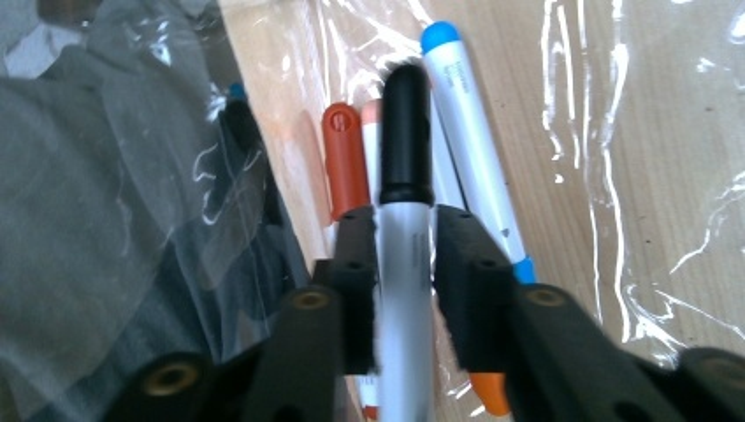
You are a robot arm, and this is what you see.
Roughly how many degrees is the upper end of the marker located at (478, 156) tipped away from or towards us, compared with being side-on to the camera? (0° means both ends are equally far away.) Away by 6°.
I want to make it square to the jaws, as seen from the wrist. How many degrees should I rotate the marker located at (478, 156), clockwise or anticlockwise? Turn it clockwise by 19°.
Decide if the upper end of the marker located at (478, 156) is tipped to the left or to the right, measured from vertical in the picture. Left.
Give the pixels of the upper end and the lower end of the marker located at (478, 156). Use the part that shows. (432, 24) and (521, 285)
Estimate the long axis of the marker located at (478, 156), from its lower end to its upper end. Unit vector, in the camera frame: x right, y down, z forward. x=-0.31, y=-0.95, z=0.04
